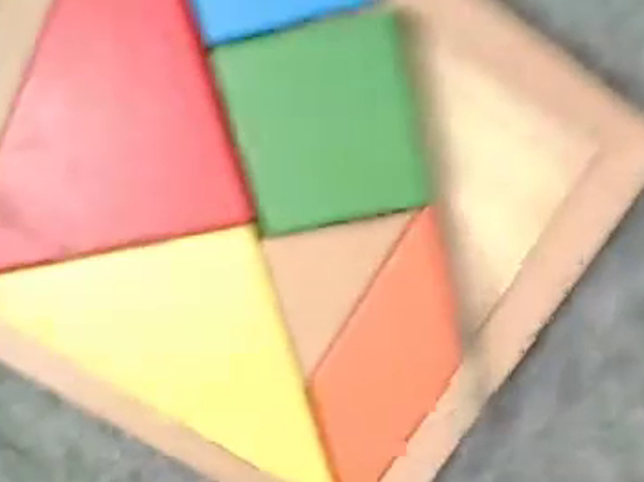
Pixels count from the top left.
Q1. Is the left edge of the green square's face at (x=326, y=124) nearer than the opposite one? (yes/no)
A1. No

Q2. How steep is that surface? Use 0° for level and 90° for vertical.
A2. 1°

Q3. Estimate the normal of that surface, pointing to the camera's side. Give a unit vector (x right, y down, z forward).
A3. x=-0.18, y=0.17, z=-0.97

